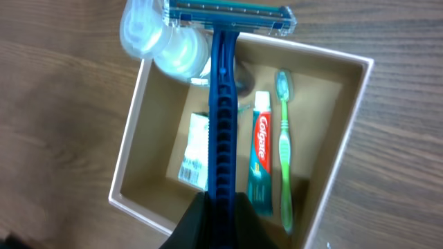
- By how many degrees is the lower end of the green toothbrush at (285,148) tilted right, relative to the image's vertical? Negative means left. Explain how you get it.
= Ends: lower (287,233); upper (282,69)
Result: 1
